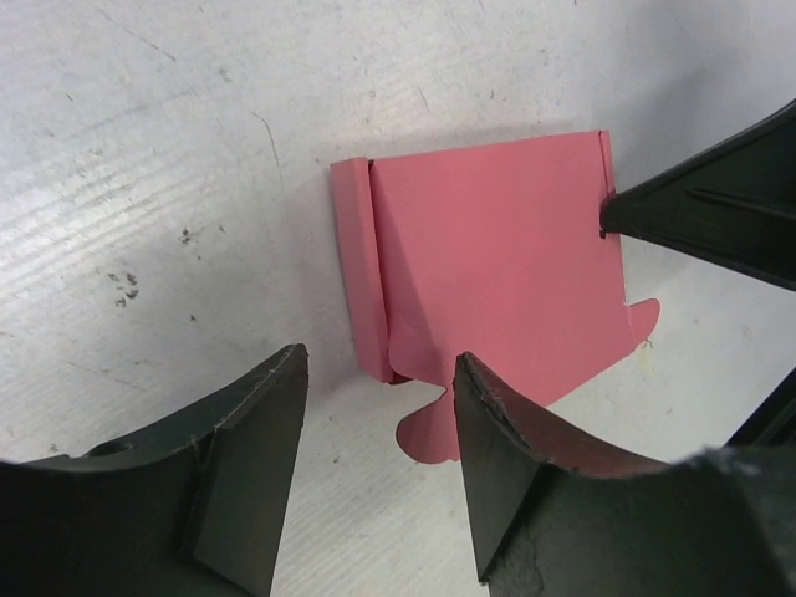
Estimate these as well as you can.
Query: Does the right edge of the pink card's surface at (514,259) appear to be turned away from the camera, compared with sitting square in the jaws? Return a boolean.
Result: True
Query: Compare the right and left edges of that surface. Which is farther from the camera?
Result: The right edge
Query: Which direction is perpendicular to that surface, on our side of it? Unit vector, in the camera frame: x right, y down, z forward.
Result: x=0.52, y=-0.02, z=-0.86
